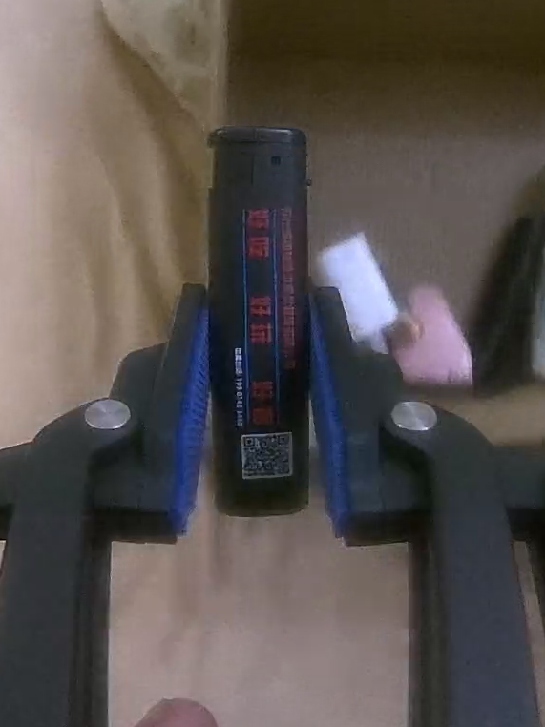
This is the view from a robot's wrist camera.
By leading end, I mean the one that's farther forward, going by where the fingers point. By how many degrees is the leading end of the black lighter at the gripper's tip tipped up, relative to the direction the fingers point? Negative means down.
58
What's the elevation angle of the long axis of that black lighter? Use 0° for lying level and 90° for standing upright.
13°
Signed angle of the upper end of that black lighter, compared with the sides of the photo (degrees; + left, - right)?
1
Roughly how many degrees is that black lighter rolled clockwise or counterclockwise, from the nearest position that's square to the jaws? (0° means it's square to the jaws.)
counterclockwise by 1°
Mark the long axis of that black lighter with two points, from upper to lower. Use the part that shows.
<258, 127> and <263, 514>
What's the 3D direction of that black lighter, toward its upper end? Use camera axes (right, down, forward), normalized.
x=-0.01, y=-1.00, z=-0.08
